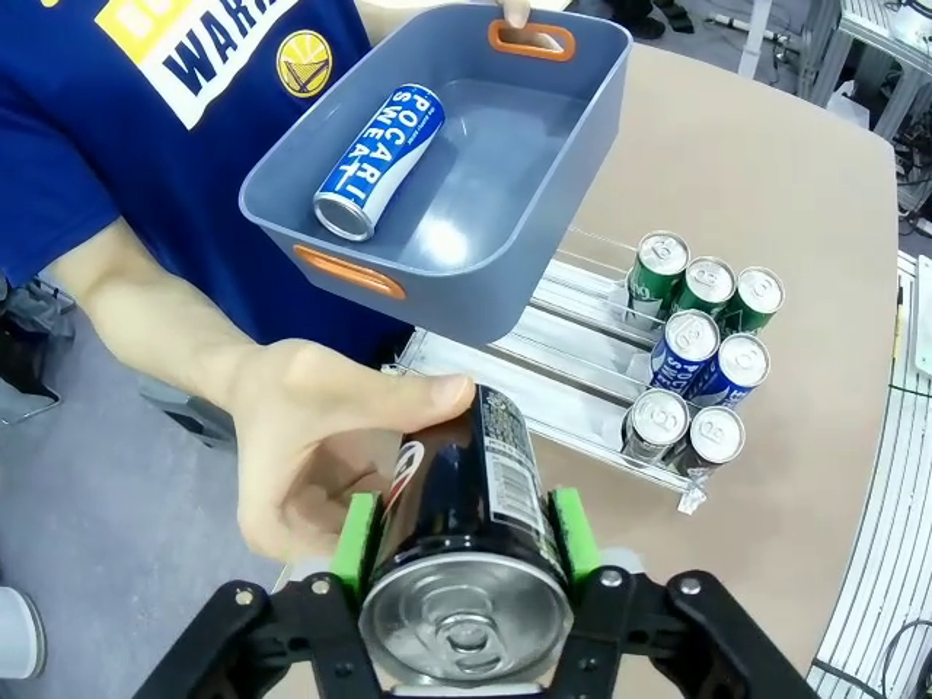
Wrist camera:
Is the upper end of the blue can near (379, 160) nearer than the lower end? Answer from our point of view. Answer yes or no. no
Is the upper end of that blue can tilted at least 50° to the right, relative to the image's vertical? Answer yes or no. no
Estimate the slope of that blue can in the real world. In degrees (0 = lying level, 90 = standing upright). 2°
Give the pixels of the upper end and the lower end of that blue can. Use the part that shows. (431, 90) and (330, 231)
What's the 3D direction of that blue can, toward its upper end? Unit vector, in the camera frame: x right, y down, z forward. [0.41, -0.85, 0.33]
